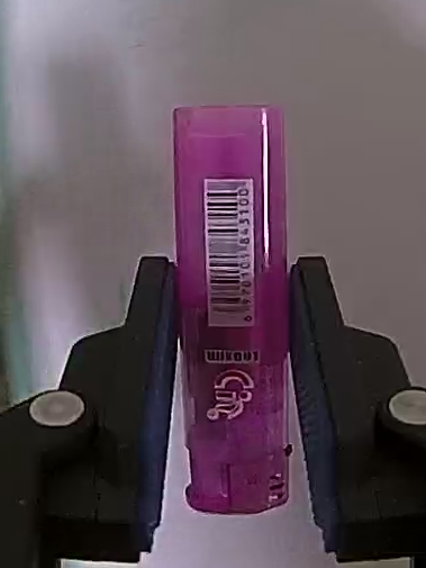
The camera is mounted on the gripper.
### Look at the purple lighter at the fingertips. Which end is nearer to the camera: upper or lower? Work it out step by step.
Ends: upper (230, 106); lower (236, 513)
Axis, lower to upper (right, down, forward): [-0.02, -0.97, -0.24]
Result: Upper

